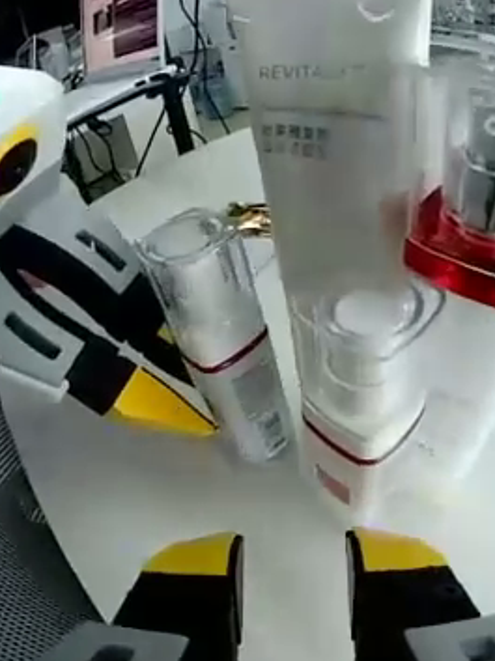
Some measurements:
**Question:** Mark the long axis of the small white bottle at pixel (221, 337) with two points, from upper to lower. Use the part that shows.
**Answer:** (179, 213) and (267, 459)

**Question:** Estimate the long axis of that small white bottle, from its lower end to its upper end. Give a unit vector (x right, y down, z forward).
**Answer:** x=-0.23, y=-0.76, z=-0.61

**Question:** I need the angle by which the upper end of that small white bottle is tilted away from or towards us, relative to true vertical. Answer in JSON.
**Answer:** {"direction": "away", "degrees": 6}

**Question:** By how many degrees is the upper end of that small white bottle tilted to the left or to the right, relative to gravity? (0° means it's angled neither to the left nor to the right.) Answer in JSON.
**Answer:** {"direction": "right", "degrees": 1}

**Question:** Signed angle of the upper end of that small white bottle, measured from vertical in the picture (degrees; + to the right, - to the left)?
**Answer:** -20

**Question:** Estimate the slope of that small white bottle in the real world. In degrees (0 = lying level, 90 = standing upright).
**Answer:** 84°

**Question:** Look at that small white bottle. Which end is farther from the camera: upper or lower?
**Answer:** lower

